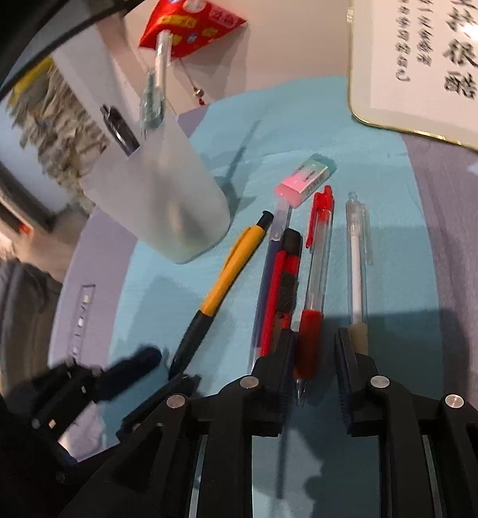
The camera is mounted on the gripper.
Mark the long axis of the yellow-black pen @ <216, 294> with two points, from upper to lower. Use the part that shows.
<269, 211> and <172, 380>
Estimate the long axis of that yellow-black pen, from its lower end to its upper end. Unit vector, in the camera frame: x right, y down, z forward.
(0.53, -0.84, 0.13)
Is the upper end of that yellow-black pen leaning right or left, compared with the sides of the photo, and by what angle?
30 deg right
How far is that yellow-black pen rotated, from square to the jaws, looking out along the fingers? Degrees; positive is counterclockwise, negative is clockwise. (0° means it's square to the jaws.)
-32
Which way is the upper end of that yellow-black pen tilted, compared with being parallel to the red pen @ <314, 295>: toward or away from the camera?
Toward the camera
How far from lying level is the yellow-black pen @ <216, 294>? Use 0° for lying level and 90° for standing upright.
2 deg
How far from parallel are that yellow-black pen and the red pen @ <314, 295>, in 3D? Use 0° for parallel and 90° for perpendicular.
24 deg
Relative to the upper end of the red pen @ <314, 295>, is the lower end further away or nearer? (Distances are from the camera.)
Nearer
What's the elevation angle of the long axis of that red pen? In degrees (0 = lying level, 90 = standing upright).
2 deg
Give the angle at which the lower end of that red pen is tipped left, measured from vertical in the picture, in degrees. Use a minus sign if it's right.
6
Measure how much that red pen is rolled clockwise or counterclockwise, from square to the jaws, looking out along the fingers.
7 deg clockwise
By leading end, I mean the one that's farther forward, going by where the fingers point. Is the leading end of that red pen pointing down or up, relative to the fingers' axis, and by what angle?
51 deg up
